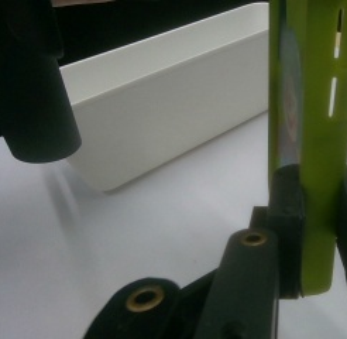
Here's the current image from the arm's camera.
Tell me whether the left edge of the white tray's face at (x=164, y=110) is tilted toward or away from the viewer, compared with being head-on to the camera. toward
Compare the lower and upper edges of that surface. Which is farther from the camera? lower
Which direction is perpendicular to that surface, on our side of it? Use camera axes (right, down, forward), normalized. x=0.36, y=0.51, z=-0.78
